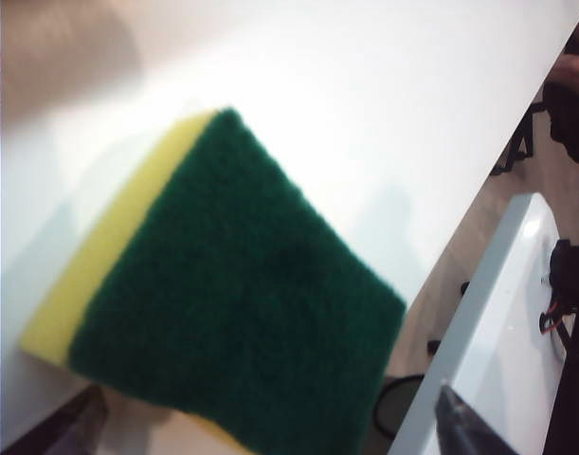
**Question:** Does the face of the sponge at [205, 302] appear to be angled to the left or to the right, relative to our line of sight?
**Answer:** right

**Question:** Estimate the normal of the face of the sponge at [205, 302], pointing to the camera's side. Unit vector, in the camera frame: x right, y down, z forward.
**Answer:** (0.72, -0.01, -0.70)

